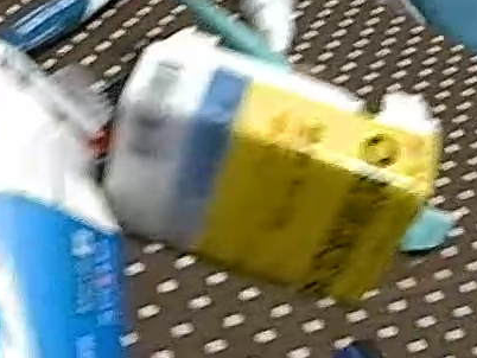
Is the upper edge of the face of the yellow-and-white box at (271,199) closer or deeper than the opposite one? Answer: closer
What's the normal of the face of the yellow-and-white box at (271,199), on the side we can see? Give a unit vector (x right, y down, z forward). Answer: [-0.17, 0.65, -0.74]
